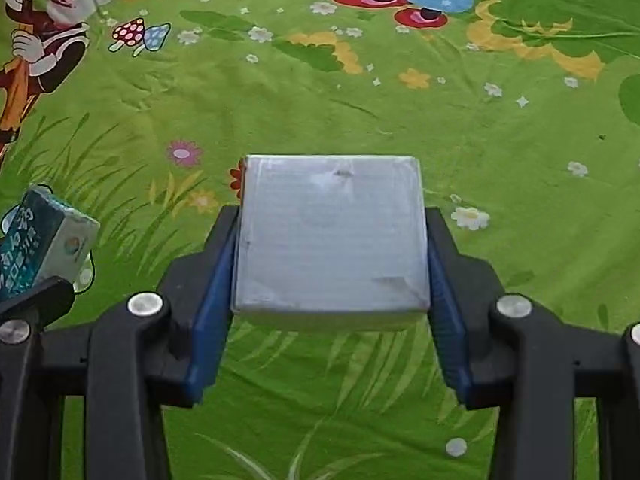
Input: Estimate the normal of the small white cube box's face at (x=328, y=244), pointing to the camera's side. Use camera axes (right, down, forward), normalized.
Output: x=-0.01, y=-0.28, z=-0.96
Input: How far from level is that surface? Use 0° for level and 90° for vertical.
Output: 9°
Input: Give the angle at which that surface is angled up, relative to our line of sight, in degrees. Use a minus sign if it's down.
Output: 16
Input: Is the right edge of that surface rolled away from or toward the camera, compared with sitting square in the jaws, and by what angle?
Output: 0°
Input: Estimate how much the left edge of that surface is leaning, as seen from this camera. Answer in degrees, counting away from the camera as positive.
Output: 0
